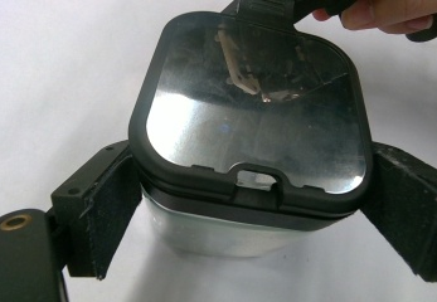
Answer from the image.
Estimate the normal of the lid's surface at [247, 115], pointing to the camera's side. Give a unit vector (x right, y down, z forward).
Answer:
(0.14, -0.46, -0.88)
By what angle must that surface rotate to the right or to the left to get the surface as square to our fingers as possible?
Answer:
turn it left by 11°
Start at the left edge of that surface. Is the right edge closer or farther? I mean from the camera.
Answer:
farther
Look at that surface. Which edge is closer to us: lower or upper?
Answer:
lower
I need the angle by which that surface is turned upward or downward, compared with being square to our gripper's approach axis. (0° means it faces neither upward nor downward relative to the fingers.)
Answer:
up by 45°
